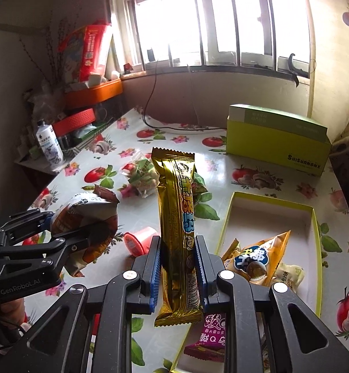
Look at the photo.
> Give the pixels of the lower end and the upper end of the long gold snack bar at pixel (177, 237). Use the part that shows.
(180, 326) and (174, 146)
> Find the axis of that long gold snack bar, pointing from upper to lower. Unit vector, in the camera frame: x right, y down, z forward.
[0.03, 0.95, -0.32]
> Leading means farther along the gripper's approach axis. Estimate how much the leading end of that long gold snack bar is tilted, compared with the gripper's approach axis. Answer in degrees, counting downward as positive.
-59
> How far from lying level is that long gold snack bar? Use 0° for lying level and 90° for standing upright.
31°
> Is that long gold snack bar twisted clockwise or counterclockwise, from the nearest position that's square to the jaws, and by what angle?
CCW by 3°
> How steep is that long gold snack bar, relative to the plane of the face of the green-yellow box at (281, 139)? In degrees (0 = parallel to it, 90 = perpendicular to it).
51°
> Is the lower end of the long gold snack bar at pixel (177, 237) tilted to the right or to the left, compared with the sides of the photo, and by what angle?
right by 2°
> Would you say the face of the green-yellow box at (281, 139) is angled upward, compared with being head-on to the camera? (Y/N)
N
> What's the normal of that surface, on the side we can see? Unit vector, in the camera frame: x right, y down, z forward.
[-0.46, 0.62, -0.63]
